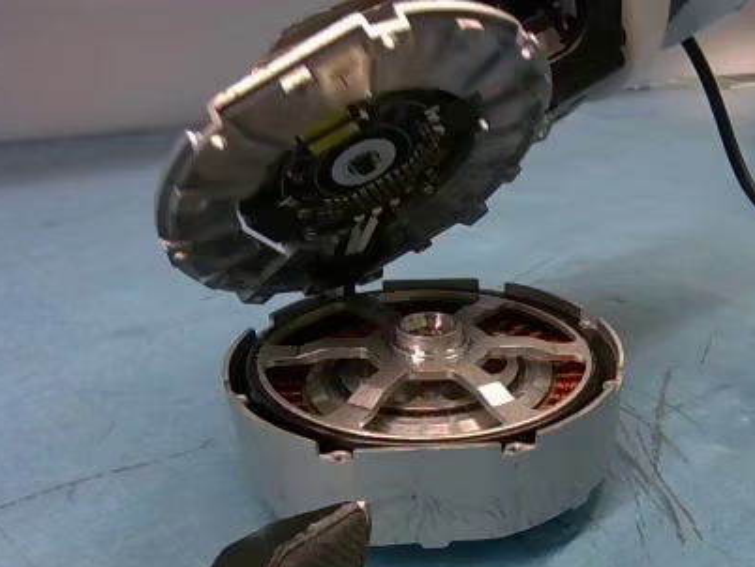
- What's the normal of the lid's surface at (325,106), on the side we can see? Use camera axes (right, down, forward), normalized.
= [0.45, 0.82, -0.36]
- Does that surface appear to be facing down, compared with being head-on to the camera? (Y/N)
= Y
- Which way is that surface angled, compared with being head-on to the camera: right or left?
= right
